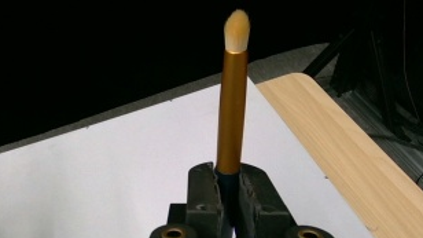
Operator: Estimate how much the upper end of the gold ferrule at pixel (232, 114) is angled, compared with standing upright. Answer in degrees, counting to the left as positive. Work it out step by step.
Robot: Ends: upper (237, 51); lower (227, 174)
Axis, lower to upper (right, down, forward): x=0.05, y=-0.96, z=-0.28
Up: x=-0.03, y=-0.68, z=-0.73
Result: -2
